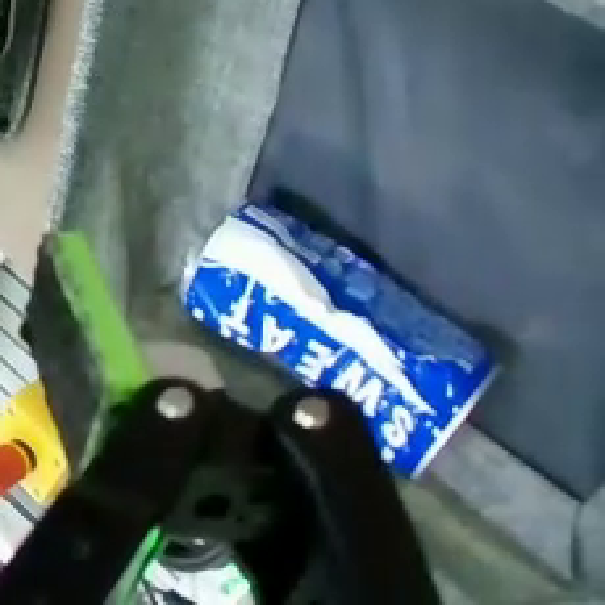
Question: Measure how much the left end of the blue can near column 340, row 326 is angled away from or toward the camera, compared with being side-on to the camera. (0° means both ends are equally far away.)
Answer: away from the camera by 7°

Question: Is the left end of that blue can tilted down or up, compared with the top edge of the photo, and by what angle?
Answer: up by 35°

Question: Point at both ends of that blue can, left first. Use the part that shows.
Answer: column 211, row 237 and column 467, row 415

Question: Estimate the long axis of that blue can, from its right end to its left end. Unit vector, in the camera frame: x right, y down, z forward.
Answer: (-0.81, -0.56, 0.17)

